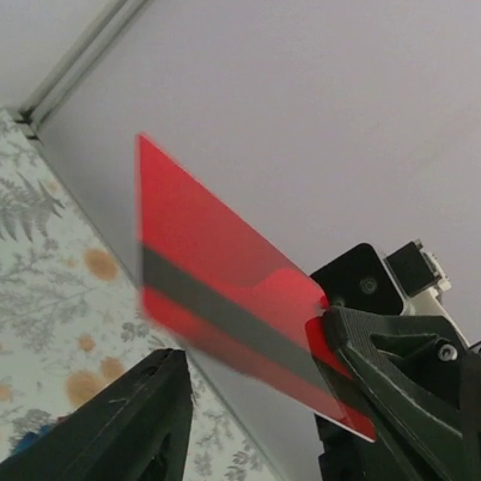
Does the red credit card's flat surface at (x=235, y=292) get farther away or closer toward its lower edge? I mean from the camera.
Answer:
Closer.
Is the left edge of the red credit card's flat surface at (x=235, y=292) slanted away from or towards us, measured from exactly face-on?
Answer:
Towards.
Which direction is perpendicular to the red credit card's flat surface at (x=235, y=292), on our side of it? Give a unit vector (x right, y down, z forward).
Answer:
[0.79, -0.50, -0.35]
